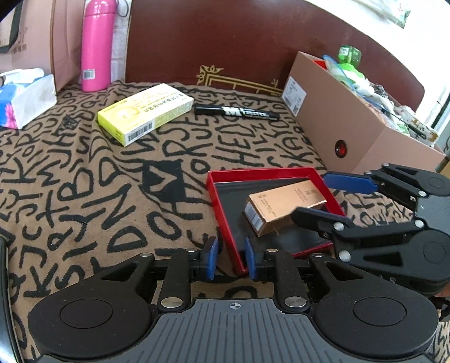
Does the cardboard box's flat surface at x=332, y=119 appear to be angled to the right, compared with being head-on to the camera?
no
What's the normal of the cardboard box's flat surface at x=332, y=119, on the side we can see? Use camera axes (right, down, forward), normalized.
[-0.97, 0.00, -0.24]
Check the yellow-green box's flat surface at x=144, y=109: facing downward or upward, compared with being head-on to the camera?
up
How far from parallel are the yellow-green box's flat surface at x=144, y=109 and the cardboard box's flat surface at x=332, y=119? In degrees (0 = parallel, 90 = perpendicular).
86 degrees
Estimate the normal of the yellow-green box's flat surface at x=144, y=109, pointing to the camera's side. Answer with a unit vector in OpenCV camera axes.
[0.25, -0.60, -0.76]
